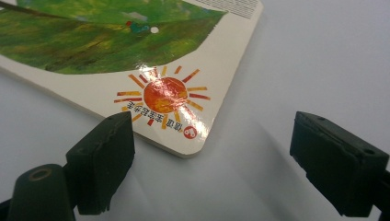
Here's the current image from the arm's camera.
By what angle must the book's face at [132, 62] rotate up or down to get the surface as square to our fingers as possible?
Turn it down by 42°
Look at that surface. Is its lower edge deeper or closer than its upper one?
Closer
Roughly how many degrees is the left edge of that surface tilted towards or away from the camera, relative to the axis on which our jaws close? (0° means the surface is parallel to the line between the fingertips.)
Towards by 4°
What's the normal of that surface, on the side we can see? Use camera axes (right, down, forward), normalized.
[0.07, -0.41, -0.91]
